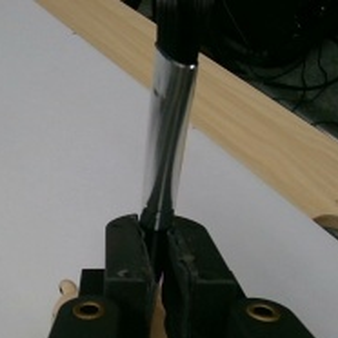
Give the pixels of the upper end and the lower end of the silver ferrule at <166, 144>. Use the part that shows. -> <177, 51> and <156, 230>
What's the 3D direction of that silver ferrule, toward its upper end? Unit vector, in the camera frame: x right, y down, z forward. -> x=0.10, y=-0.85, z=-0.52
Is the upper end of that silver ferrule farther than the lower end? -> No.
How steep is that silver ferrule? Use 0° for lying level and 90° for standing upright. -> 69°.
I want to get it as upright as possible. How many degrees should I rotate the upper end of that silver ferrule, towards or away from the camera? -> Turn it towards the camera by 21°.
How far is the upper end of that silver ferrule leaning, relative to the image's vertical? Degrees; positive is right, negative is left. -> 6
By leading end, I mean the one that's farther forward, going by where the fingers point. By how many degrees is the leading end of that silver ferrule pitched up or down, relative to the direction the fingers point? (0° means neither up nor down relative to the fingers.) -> Down by 69°.
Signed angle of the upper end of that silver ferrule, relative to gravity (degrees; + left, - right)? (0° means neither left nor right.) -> -5
